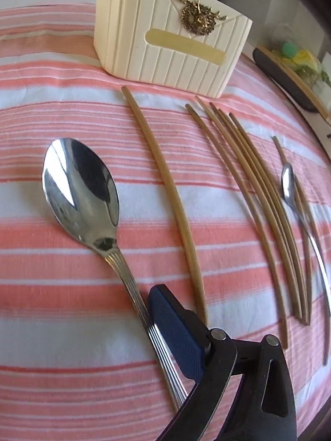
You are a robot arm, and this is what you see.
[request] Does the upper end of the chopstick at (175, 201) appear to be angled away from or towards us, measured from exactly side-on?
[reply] Away.
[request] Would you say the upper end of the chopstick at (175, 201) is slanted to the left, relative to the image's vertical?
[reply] Yep.
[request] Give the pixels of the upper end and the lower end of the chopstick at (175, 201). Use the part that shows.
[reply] (122, 87) and (203, 325)
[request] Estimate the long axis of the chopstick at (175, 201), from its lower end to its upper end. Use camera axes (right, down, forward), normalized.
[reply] [-0.28, -0.91, 0.32]
